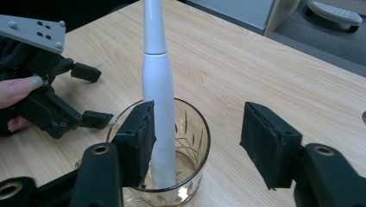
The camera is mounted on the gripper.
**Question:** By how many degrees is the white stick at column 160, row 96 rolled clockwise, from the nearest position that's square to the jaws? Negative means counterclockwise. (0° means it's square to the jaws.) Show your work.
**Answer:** Ends: lower column 168, row 187; upper column 152, row 0
Axis, upper to lower (right, down, forward): x=0.03, y=0.90, z=0.43
Fingers: x=-0.01, y=-0.31, z=0.95
Result: -2

